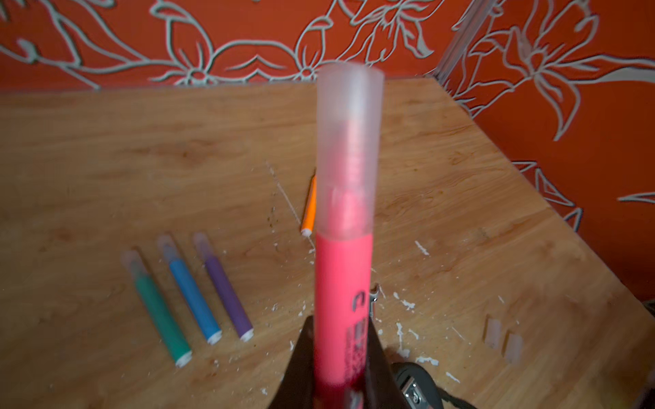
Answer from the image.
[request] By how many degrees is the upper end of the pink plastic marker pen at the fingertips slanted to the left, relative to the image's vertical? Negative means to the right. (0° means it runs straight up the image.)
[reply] -1
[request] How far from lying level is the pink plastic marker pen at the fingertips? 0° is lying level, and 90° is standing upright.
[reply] 44°
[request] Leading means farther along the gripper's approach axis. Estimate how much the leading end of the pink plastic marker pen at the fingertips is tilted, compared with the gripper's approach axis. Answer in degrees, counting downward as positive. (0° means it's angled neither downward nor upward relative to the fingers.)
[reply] -75
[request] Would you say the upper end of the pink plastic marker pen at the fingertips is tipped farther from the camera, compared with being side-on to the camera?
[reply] nope
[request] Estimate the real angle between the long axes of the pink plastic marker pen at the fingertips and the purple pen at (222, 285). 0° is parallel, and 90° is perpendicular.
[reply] 51°
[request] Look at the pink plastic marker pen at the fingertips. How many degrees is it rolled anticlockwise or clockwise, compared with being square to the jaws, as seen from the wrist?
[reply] 0°
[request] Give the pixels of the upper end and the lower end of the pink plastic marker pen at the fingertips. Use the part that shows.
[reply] (346, 63) and (341, 408)
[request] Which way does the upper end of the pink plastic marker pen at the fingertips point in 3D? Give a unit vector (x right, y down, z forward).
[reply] [0.00, -0.97, -0.22]
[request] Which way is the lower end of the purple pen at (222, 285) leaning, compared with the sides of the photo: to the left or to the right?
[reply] to the right
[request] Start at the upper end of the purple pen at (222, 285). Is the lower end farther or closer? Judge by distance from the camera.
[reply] closer
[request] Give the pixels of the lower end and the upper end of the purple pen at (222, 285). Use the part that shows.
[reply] (249, 339) and (196, 232)
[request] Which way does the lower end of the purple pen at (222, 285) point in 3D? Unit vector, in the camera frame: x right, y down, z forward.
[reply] [0.60, 0.72, -0.34]
